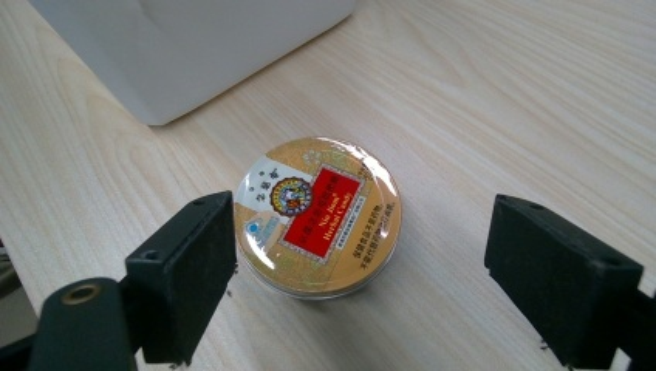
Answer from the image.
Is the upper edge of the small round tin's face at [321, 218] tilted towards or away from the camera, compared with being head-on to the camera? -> away
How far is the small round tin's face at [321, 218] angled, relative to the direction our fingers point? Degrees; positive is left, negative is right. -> 2
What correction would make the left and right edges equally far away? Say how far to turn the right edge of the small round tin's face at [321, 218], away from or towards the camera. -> turn it away from the camera by 2°
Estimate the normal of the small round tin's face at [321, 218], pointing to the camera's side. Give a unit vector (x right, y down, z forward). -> [-0.02, -0.46, -0.89]
